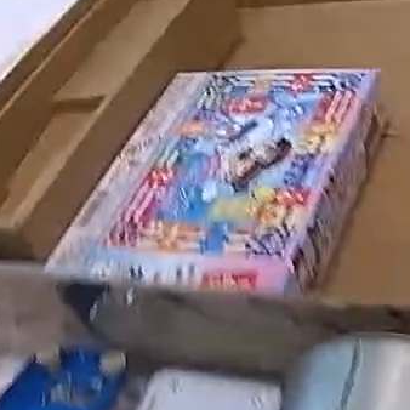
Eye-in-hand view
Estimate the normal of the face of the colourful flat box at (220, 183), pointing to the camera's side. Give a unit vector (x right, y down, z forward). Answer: (-0.32, -0.71, -0.63)
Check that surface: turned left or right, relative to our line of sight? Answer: Left
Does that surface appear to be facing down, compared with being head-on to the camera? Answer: No
